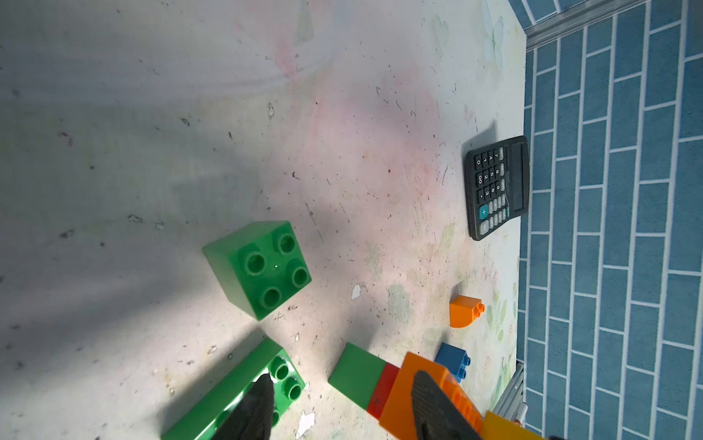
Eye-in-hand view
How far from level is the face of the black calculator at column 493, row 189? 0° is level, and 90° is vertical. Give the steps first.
Normal (right, down, forward): [0.59, 0.05, -0.80]
Up: [0.70, 0.00, -0.72]
Result: 8 deg
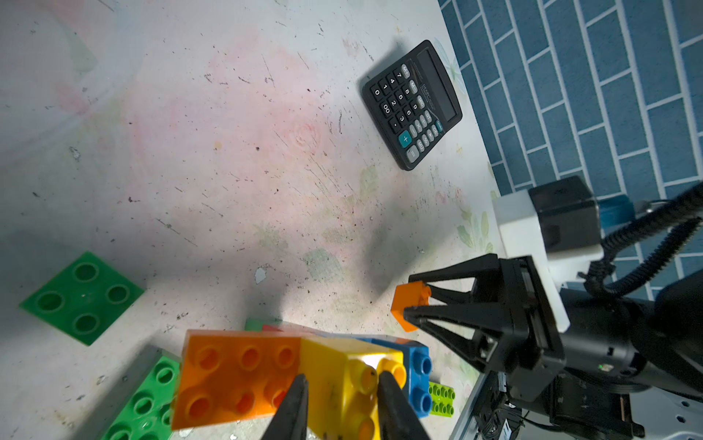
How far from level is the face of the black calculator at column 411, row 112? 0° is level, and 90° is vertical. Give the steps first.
Normal (right, down, forward): [0.54, -0.10, -0.84]
Up: [0.61, -0.19, -0.77]
Result: 8 deg
